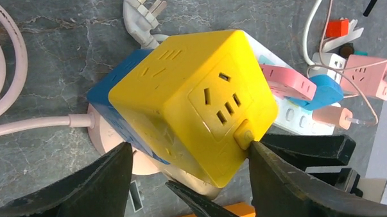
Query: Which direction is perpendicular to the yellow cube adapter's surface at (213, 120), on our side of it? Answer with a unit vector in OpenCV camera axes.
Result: x=0.59, y=0.09, z=-0.80
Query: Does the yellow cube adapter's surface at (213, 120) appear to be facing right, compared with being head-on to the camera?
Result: Yes
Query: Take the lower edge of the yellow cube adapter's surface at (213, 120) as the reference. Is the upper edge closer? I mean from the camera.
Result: Yes
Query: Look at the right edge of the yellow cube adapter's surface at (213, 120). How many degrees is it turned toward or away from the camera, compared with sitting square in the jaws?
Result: 35° away
